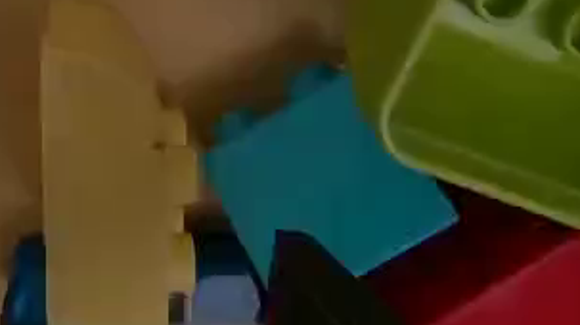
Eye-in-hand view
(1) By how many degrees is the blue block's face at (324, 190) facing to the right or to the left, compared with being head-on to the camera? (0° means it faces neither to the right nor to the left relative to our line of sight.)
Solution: 5° left.
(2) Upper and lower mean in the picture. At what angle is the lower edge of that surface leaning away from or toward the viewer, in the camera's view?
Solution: 4° toward.
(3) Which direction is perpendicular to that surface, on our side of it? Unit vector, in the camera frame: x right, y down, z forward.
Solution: (-0.13, -0.11, -0.99)
